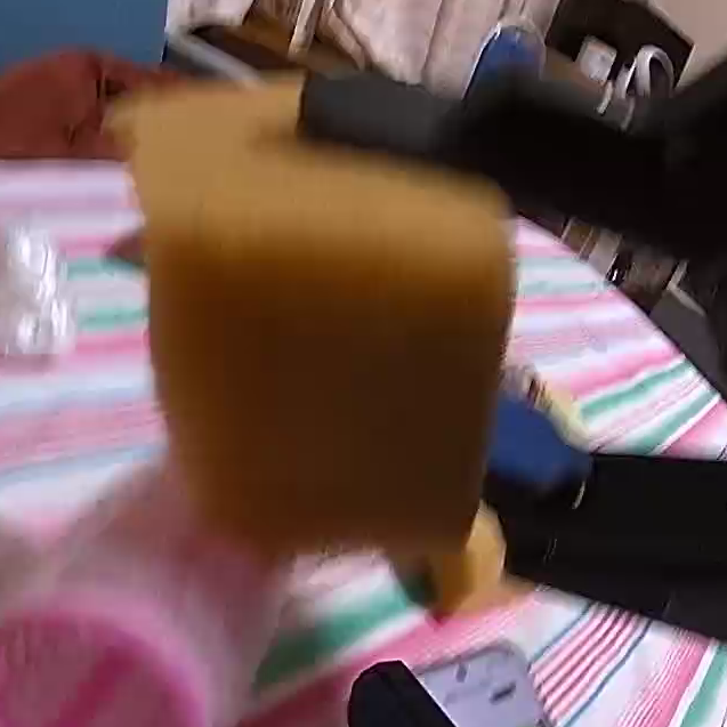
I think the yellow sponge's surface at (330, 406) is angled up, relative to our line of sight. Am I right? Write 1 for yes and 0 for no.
0
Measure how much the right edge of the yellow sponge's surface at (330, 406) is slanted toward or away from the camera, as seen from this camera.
Away from the camera by 8 deg
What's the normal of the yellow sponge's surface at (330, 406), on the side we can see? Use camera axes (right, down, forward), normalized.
x=0.16, y=0.53, z=-0.83
